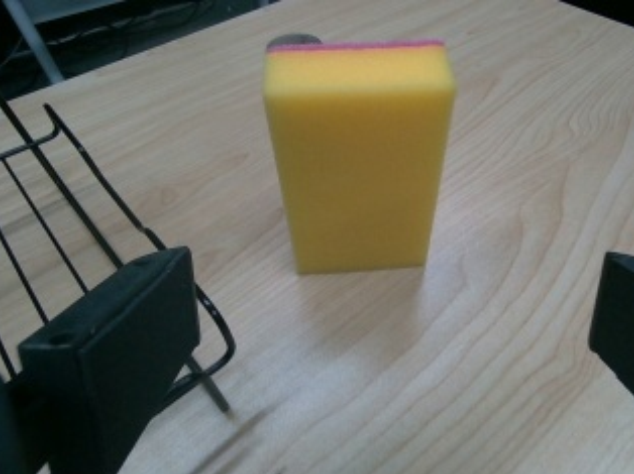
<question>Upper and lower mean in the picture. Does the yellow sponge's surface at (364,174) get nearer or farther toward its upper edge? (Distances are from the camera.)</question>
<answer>nearer</answer>
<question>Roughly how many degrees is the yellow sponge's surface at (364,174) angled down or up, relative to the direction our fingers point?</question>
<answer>down by 33 deg</answer>
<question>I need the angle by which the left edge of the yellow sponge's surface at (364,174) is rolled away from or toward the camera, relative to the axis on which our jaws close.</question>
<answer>toward the camera by 3 deg</answer>
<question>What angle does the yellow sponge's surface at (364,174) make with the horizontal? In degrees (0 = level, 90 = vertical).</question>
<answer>89 deg</answer>
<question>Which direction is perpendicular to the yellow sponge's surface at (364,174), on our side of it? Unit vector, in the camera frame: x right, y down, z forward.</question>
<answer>x=0.01, y=0.77, z=-0.64</answer>
